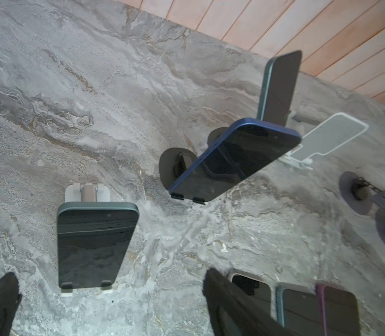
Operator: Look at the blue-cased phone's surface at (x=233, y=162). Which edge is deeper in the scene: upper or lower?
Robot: The lower edge.
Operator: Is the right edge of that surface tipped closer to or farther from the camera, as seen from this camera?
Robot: Farther from the camera.
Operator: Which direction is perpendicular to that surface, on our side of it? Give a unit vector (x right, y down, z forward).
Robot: [0.13, 0.83, -0.54]
